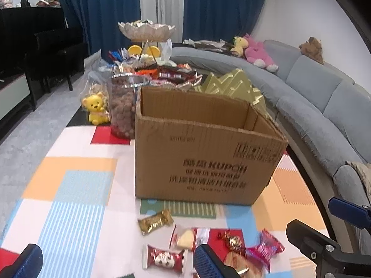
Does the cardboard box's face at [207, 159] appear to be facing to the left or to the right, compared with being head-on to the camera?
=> Right
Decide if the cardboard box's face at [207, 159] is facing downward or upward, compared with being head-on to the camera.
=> Down
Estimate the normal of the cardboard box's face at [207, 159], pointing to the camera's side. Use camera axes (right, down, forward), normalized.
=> (0.13, 0.54, -0.83)
